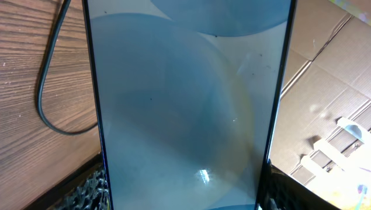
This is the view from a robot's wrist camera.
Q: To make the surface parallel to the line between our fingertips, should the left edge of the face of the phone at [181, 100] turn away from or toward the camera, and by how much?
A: turn it 1° away from the camera
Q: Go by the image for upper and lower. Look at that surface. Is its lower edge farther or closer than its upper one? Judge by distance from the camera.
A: farther
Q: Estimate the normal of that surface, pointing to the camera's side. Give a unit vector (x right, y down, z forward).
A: (0.01, 0.30, -0.95)
